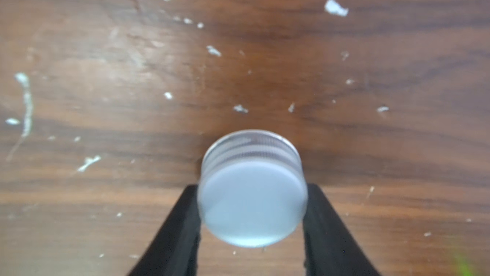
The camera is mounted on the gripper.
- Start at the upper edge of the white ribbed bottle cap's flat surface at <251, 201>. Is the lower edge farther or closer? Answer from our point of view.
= farther
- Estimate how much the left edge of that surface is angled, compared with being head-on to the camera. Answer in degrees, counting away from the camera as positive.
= -3
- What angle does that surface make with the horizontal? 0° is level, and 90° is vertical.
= 11 degrees
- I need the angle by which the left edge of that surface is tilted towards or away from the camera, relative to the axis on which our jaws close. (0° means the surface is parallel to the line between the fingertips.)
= 1 degree towards
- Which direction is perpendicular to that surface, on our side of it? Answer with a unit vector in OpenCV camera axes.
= (0.02, 0.51, -0.86)
